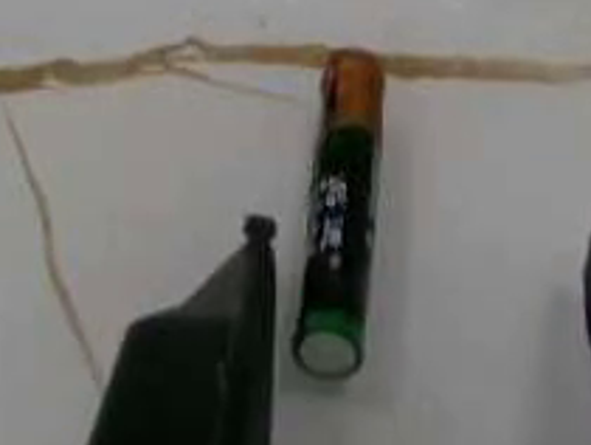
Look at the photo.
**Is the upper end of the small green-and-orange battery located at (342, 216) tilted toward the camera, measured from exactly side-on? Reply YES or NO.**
NO

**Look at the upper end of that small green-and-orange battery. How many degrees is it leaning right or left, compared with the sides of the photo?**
6° right.

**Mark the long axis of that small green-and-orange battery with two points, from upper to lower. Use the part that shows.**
(358, 51) and (325, 380)

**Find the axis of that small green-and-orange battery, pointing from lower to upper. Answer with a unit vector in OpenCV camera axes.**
x=0.13, y=-0.75, z=0.65

